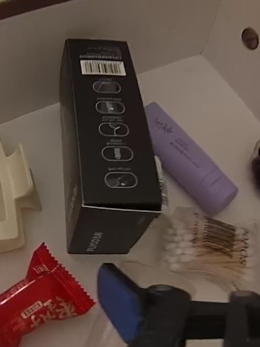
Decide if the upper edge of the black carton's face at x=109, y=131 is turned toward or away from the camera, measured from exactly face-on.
away

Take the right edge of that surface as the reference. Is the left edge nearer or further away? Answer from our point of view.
nearer

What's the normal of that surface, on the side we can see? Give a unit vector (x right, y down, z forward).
x=0.19, y=-0.48, z=-0.86

